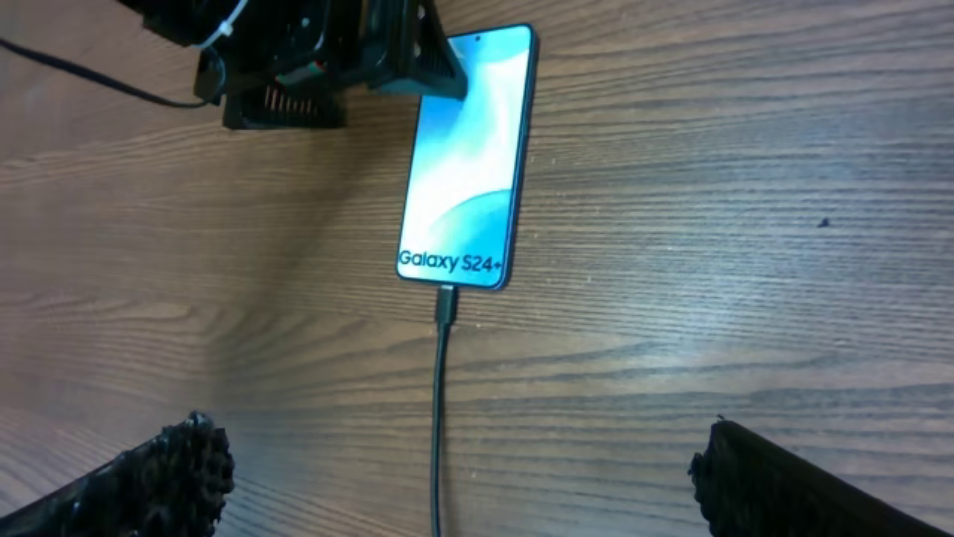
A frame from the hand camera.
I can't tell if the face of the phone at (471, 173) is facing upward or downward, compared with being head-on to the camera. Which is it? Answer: up
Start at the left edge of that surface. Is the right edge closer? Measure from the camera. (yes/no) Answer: yes
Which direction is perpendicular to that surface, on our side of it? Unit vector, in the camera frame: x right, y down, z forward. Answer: [-0.44, -0.12, -0.89]
